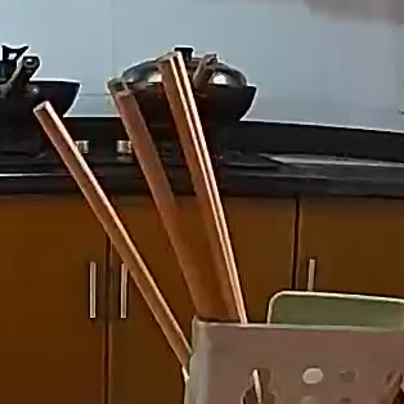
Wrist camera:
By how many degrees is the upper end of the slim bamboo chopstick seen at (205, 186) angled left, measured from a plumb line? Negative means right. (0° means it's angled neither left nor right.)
16
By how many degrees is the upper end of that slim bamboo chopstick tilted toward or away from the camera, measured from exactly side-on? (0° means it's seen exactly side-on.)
toward the camera by 20°
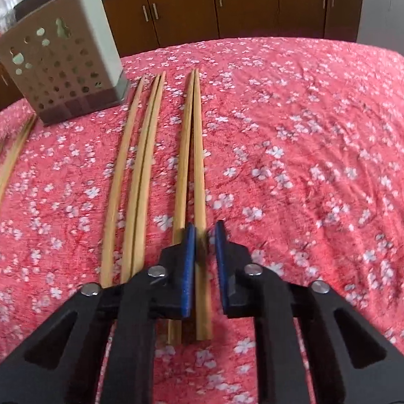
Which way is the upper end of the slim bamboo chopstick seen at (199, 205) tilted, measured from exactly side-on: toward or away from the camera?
away from the camera
